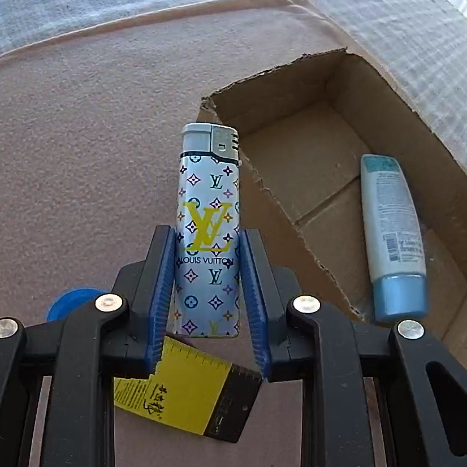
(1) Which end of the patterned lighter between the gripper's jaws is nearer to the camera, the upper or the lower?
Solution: Lower
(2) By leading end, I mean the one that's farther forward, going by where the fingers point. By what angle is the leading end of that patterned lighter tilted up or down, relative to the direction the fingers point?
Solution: 46 degrees up
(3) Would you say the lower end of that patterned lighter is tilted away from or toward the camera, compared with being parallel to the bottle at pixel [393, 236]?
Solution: Away
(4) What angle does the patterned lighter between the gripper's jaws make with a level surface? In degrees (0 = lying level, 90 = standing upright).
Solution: 6 degrees
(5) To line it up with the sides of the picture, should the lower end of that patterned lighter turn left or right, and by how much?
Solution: Turn it 1 degree right
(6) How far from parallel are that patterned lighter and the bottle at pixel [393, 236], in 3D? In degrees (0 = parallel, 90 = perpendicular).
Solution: 14 degrees
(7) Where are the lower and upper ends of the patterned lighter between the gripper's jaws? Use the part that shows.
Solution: [205, 337] and [210, 123]
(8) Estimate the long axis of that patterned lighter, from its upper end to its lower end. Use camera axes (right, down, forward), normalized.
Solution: x=0.00, y=0.97, z=-0.25
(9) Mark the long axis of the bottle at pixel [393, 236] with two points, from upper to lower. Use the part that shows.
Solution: [377, 151] and [401, 322]
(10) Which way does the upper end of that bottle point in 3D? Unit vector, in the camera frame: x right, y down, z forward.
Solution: x=0.10, y=-0.88, z=0.46
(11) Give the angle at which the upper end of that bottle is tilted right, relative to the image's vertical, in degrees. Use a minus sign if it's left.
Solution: -8
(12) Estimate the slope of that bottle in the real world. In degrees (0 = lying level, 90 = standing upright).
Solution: 4 degrees
